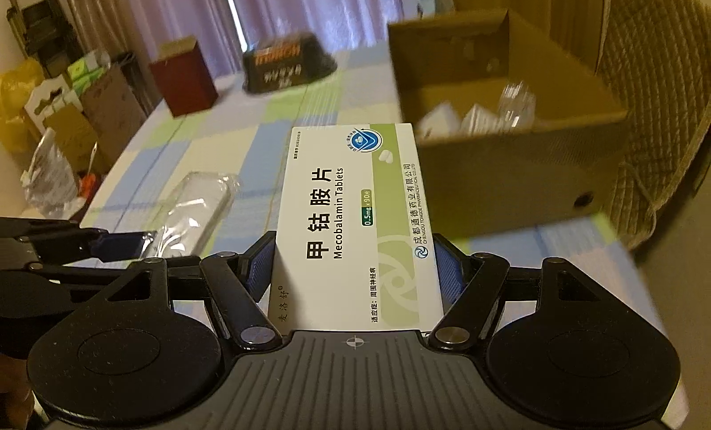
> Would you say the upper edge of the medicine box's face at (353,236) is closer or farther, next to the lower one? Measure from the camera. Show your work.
Normal (right, down, forward): [-0.04, -0.53, -0.85]
Result: farther
